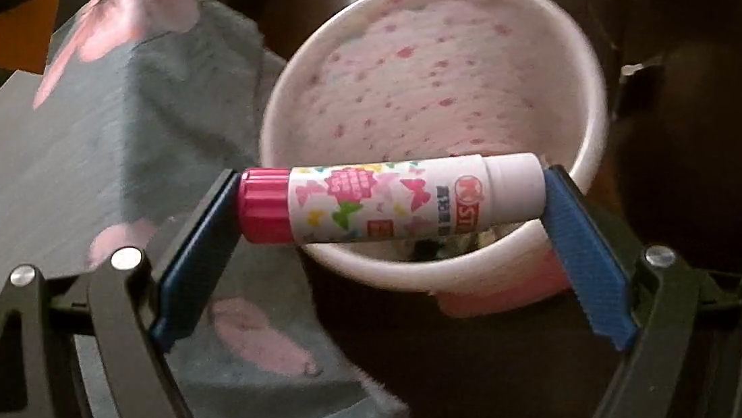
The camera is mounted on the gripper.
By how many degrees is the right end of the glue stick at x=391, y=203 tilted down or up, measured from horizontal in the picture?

5 deg up

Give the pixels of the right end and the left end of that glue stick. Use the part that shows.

x=544, y=182 and x=237, y=211

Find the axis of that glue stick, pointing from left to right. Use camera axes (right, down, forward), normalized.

x=1.00, y=-0.09, z=-0.04

